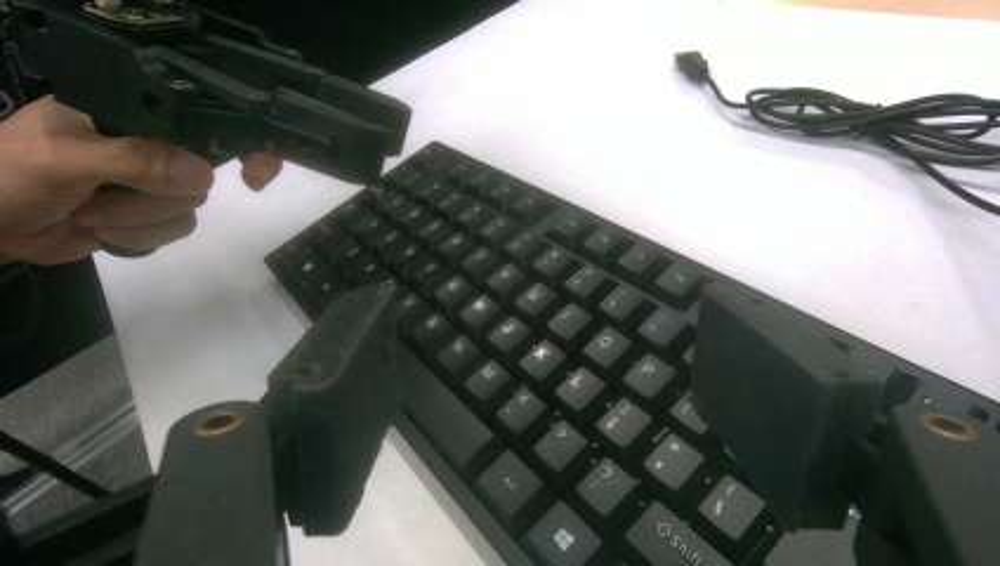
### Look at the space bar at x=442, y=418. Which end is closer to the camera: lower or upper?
lower

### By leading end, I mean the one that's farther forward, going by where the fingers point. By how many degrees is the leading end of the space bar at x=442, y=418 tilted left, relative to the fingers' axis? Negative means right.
39

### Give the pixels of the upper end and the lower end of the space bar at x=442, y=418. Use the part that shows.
x=401, y=373 and x=485, y=464

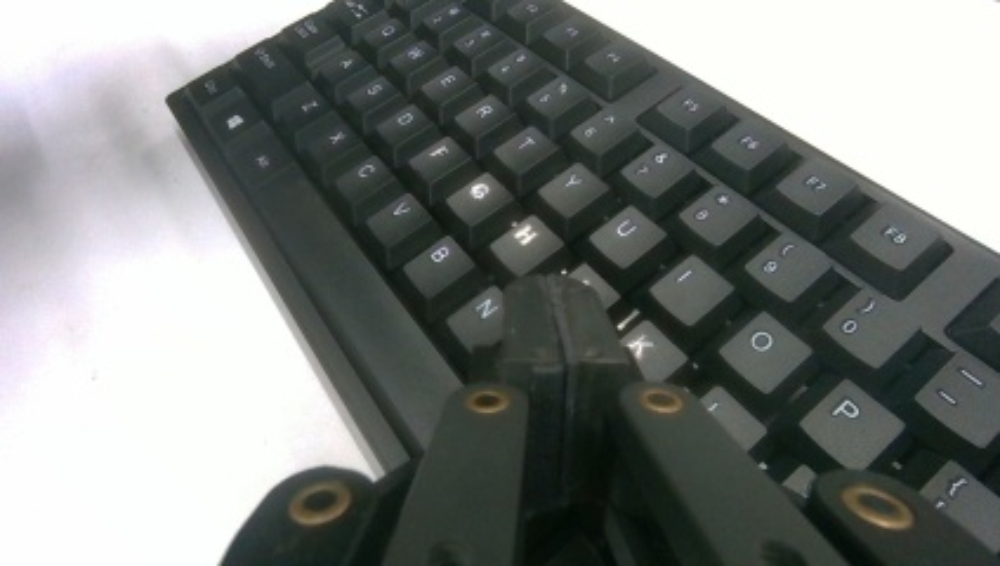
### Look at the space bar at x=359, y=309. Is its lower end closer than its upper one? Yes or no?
yes

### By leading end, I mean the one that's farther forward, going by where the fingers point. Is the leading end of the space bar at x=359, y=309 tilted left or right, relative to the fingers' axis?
left

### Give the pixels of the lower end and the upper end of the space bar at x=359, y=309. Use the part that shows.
x=447, y=432 and x=266, y=178

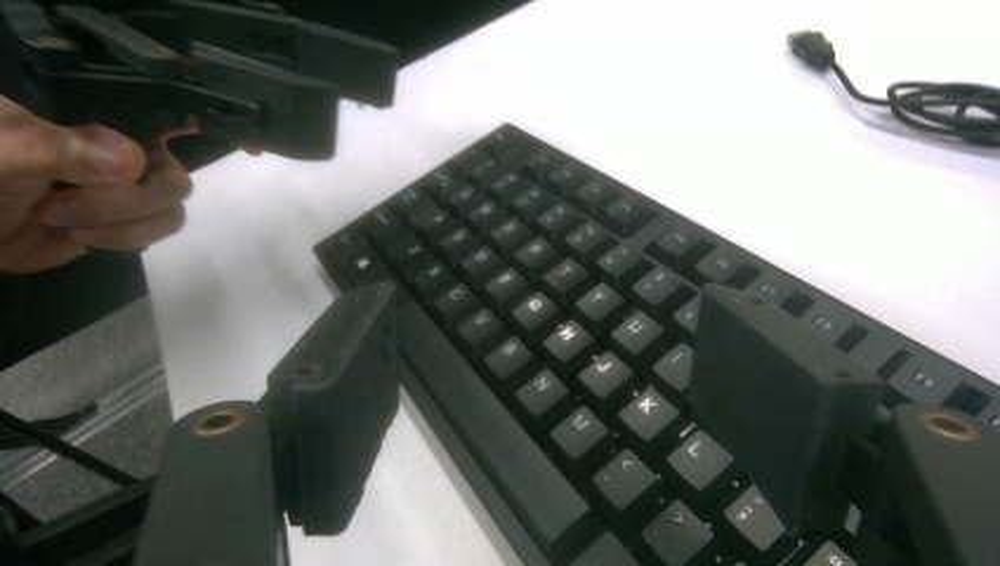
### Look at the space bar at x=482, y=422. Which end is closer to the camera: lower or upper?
lower

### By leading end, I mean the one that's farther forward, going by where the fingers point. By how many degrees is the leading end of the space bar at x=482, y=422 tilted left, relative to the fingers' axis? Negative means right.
35

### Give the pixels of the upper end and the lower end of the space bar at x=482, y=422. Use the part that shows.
x=397, y=312 and x=575, y=543

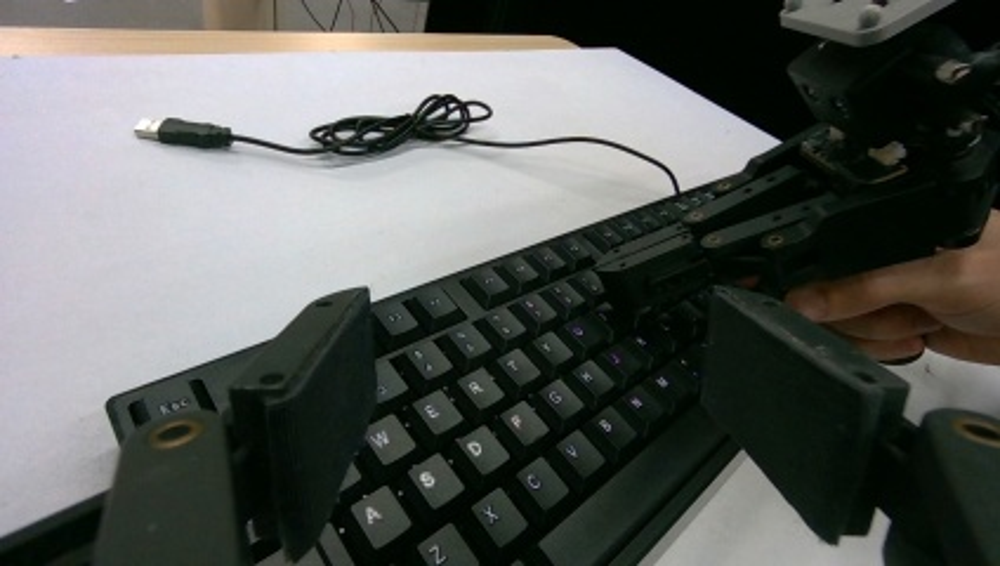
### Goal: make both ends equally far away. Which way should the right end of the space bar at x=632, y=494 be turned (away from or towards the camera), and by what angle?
turn it towards the camera by 39°

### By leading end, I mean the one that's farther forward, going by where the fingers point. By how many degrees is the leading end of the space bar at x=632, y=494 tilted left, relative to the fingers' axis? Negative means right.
-49

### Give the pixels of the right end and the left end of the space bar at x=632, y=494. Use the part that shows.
x=713, y=424 and x=548, y=564

